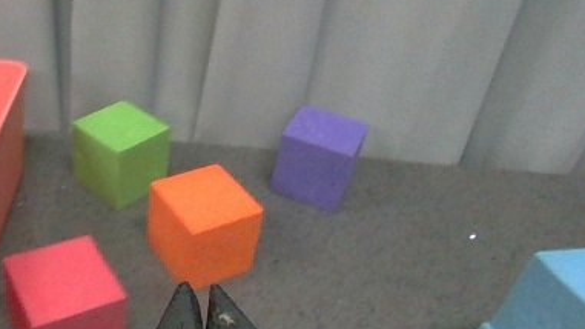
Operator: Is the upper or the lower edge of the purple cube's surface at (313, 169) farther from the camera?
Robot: lower
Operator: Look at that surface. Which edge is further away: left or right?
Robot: left
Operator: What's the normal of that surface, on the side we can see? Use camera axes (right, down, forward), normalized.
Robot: [-0.32, 0.47, -0.82]
